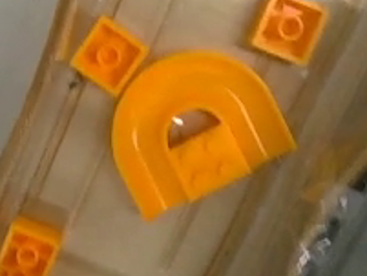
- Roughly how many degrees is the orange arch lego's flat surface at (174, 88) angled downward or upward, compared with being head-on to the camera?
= down by 3°
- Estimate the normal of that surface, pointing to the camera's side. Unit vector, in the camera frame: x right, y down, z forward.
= x=0.01, y=0.12, z=-0.99
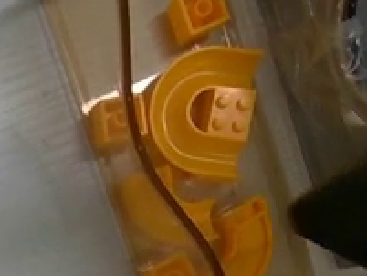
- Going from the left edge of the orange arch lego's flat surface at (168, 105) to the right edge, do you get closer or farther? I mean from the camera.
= farther
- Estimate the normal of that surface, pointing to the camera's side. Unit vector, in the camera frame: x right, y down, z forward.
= x=0.37, y=-0.24, z=-0.90
